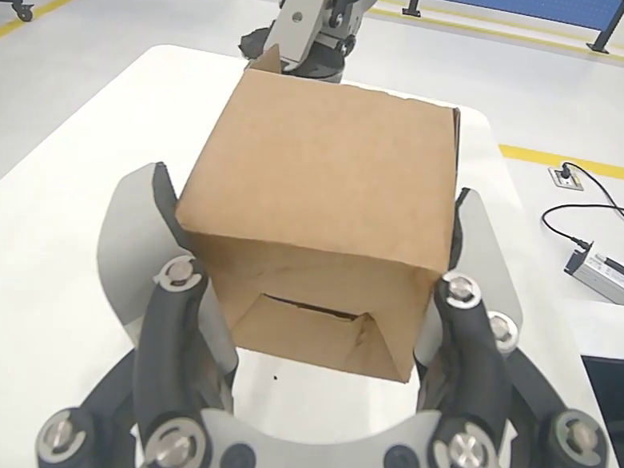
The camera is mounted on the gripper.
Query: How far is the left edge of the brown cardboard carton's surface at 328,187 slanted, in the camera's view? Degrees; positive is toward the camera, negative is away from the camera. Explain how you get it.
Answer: Normal (right, down, forward): x=0.07, y=-0.49, z=-0.87
Result: 8
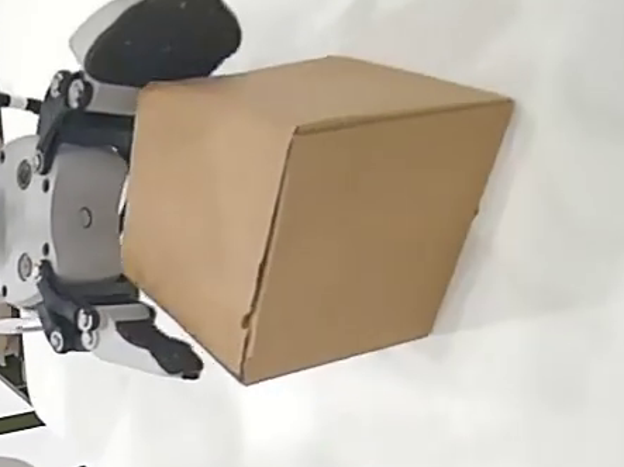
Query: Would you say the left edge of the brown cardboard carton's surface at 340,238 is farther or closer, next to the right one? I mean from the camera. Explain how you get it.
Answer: Normal (right, down, forward): x=0.64, y=0.31, z=-0.70
Result: closer
